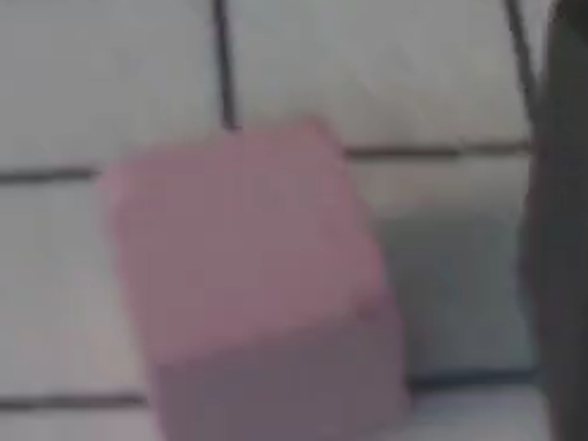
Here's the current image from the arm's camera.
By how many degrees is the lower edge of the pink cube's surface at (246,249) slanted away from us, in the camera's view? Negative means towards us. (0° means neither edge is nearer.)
-32

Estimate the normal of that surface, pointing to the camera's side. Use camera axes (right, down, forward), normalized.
x=-0.04, y=-0.54, z=-0.84

